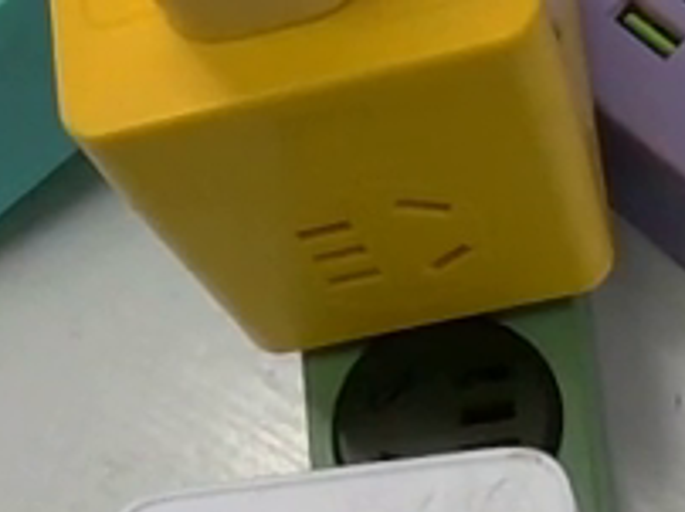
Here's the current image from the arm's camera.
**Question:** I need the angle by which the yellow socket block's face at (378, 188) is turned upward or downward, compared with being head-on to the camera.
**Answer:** 56 degrees down

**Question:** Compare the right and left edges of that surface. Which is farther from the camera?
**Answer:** Right

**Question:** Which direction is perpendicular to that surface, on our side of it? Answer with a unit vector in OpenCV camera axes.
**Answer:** [0.08, 0.85, -0.52]

